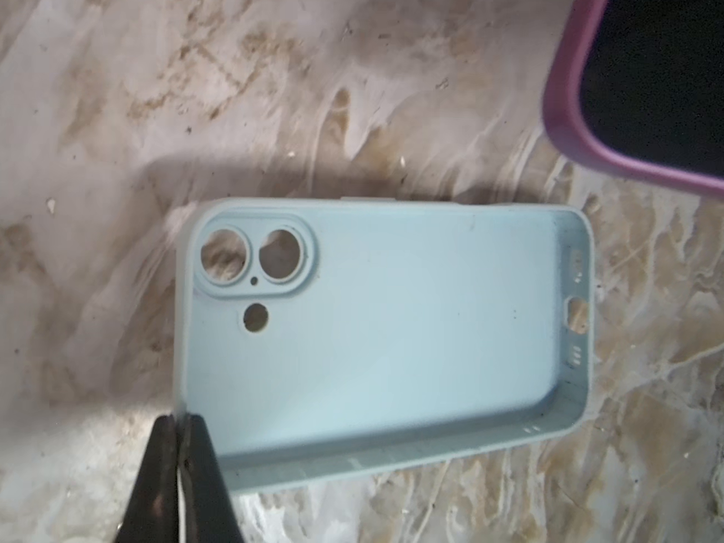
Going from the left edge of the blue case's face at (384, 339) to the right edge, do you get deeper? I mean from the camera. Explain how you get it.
Normal (right, down, forward): [0.64, 0.16, -0.75]
Result: Yep
